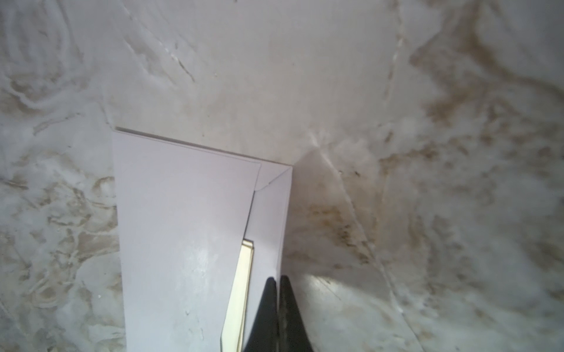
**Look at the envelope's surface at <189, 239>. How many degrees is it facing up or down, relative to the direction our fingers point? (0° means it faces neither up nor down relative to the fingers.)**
14° up.

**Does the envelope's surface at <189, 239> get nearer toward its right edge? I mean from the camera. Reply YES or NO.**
YES

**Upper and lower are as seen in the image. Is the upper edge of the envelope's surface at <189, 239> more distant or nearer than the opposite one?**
Nearer.

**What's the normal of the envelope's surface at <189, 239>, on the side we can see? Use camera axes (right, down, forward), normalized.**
[-0.26, 0.21, -0.94]

